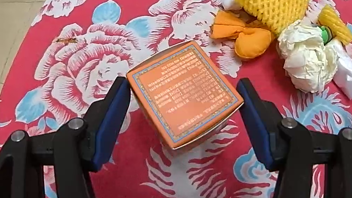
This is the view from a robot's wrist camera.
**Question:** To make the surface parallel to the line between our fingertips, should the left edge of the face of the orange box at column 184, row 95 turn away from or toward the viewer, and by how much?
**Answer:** Turn it away from the viewer by 1°.

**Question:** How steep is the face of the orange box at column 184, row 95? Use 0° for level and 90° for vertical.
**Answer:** 6°.

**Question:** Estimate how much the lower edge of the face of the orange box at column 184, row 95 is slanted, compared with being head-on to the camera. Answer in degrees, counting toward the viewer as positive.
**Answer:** 22

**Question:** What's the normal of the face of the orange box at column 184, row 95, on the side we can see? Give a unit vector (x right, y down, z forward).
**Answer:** x=0.00, y=-0.35, z=-0.94

